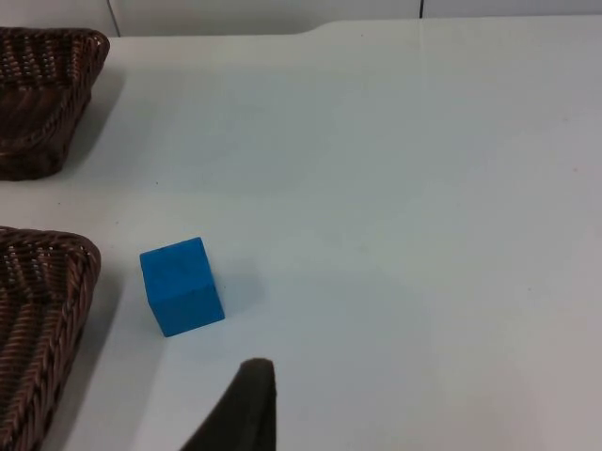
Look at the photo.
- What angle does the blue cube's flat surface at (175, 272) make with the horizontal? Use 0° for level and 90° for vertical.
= 1°
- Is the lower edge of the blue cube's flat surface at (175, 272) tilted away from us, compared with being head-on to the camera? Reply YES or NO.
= NO
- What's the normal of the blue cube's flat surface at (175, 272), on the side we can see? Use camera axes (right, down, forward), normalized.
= x=-0.06, y=-0.67, z=-0.74
